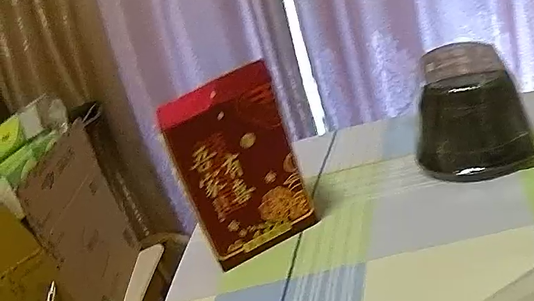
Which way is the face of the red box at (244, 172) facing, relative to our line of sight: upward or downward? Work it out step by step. Normal (right, down, forward): (0.21, 0.30, -0.93)
Result: Downward.
